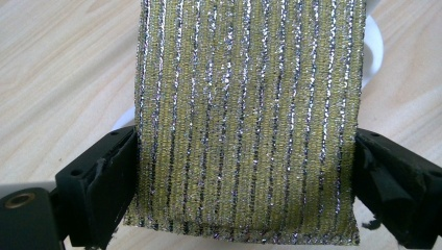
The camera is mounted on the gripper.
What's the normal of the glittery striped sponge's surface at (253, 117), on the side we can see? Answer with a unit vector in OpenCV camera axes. [-0.06, 0.03, -1.00]
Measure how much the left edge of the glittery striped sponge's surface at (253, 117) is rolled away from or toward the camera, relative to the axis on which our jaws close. Away from the camera by 3 degrees
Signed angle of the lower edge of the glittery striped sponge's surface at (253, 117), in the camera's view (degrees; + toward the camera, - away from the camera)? 0
